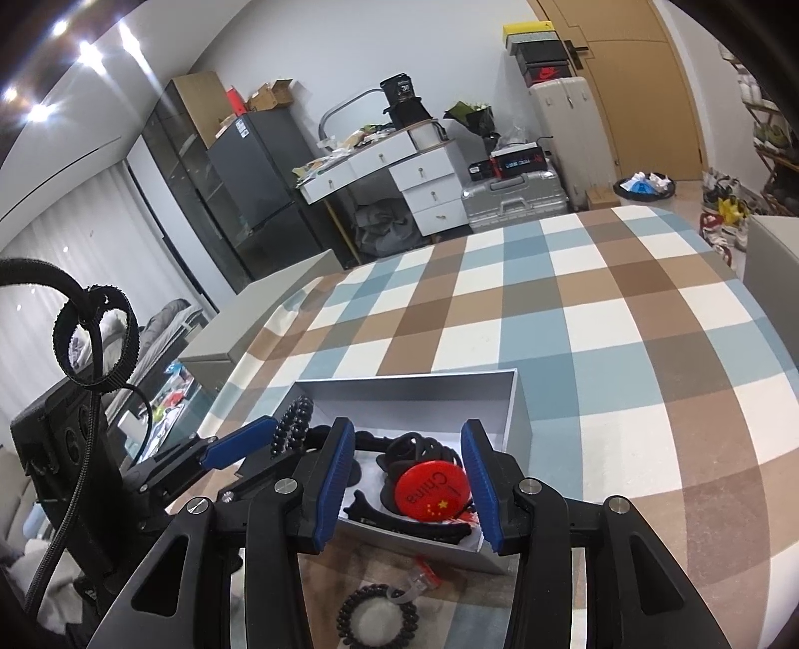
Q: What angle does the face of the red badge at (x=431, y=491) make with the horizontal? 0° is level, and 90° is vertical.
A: 51°
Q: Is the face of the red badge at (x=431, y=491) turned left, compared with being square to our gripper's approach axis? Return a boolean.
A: true
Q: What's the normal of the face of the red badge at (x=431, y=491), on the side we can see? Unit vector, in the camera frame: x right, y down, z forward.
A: (-0.16, -0.10, -0.98)
